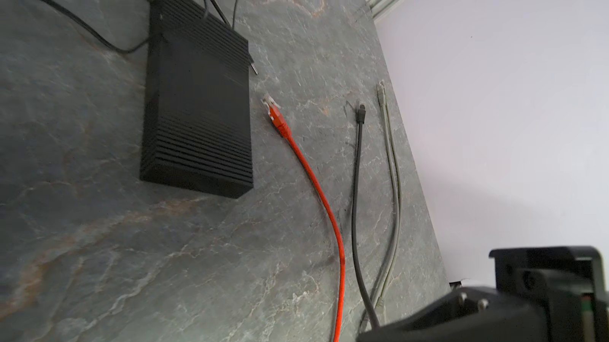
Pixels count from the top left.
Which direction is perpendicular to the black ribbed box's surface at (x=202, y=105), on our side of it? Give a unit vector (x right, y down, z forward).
[0.67, -0.36, -0.65]
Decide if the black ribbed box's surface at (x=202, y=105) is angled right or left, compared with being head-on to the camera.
right
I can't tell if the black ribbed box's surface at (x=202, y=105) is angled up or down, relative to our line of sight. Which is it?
up
